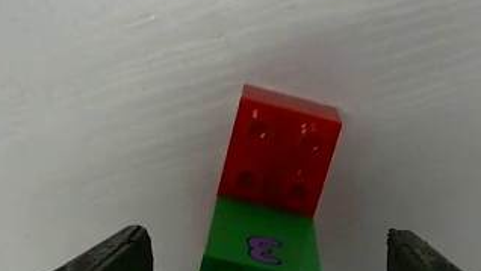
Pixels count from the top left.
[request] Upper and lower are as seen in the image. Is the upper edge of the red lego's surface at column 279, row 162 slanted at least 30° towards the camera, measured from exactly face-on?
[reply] no
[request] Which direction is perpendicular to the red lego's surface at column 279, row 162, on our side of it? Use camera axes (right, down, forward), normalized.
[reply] (-0.05, 0.26, -0.96)
